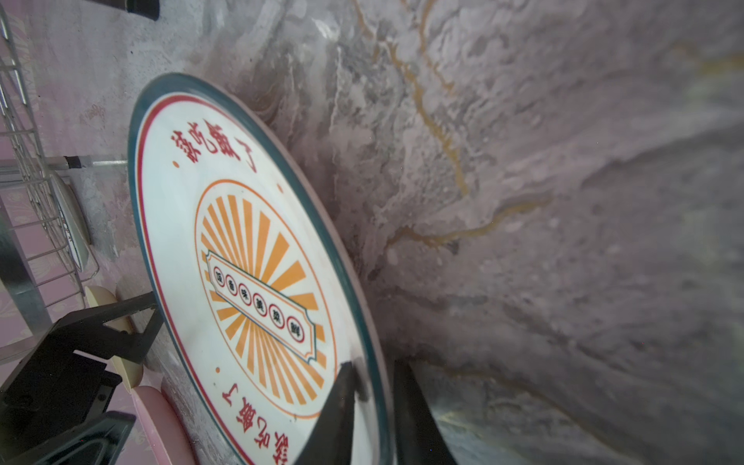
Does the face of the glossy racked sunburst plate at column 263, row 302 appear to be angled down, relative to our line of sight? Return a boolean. true
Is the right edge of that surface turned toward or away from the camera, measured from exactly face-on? toward
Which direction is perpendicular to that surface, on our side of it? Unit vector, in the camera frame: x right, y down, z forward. [-0.56, 0.26, -0.78]
